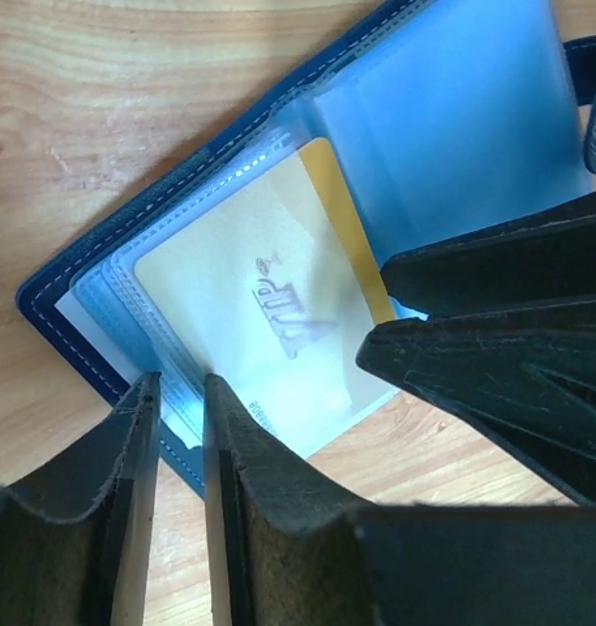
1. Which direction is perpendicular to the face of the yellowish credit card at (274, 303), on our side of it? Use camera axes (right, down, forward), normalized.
(0.47, 0.37, -0.80)
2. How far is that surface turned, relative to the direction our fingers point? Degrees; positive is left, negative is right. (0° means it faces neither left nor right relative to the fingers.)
-19
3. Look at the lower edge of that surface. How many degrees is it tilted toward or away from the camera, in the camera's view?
Away from the camera by 23°
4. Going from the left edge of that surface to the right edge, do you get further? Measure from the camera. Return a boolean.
True
